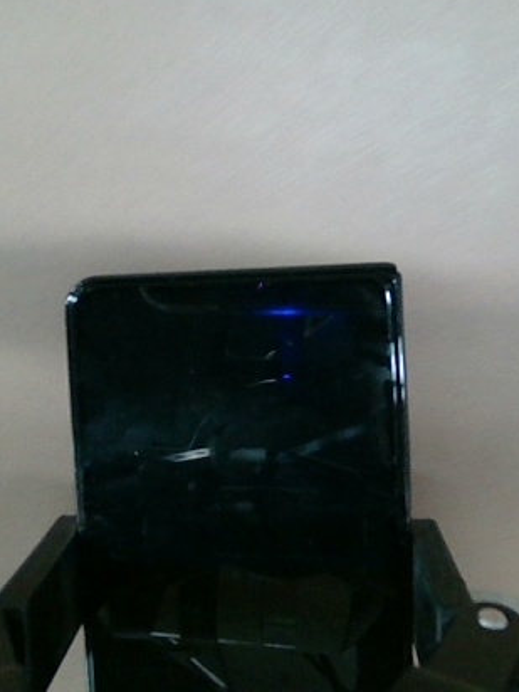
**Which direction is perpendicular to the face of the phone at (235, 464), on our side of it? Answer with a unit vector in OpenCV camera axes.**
x=-0.16, y=0.11, z=-0.98

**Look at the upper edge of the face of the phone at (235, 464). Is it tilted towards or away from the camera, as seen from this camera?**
towards

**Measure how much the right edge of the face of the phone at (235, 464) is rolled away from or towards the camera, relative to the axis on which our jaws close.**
towards by 6°

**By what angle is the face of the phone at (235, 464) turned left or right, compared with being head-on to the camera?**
left by 11°

